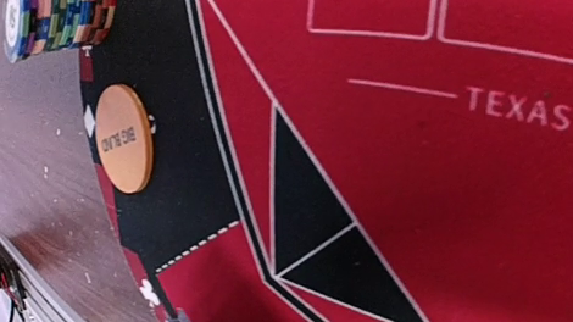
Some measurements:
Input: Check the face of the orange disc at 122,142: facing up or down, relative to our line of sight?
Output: down
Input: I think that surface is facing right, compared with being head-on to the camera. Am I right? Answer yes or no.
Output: no
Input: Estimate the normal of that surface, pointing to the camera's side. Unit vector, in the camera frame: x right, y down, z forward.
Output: (-0.63, 0.20, -0.75)
